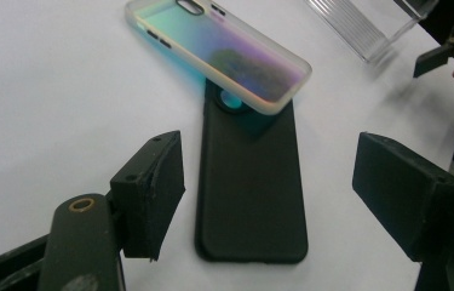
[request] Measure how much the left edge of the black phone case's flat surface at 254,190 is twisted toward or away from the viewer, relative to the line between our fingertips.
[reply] 23 degrees toward.
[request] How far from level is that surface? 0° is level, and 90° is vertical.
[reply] 0 degrees.
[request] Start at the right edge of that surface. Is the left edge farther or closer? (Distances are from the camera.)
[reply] Closer.
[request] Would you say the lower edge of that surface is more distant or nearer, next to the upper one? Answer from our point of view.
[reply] Nearer.
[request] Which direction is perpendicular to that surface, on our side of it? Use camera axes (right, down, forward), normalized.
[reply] (0.35, -0.41, -0.84)
